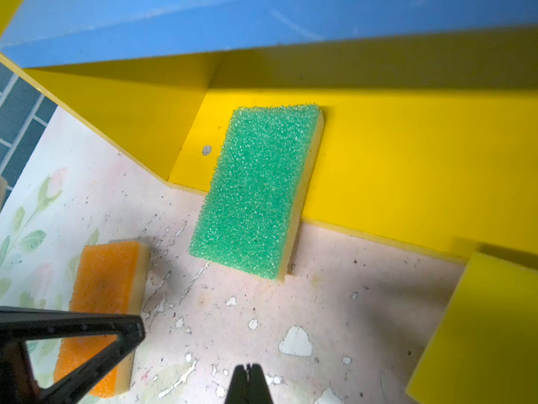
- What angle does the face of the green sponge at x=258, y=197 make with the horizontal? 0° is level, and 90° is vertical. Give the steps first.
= Normal (right, down, forward): x=-0.26, y=-0.37, z=-0.89
Up: x=-0.32, y=-0.41, z=-0.86
Result: 4 deg
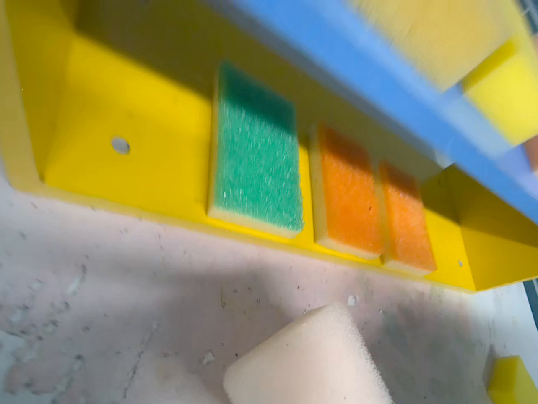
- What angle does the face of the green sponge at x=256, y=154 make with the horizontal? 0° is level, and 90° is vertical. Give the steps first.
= Normal (right, down, forward): x=0.48, y=-0.45, z=-0.75
Up: x=0.51, y=-0.46, z=-0.72
Result: 2 deg
